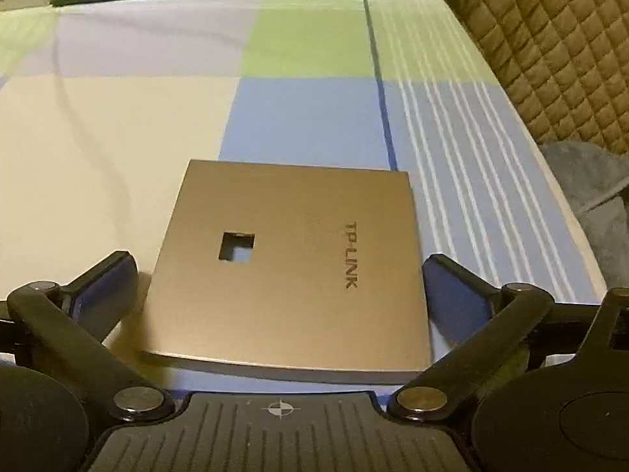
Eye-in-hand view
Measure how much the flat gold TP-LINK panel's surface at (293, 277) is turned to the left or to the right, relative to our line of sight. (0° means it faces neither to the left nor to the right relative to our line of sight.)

right by 2 degrees

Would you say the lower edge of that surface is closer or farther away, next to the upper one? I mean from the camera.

closer

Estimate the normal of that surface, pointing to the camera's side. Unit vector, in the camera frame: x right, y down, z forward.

(0.06, -0.64, -0.77)

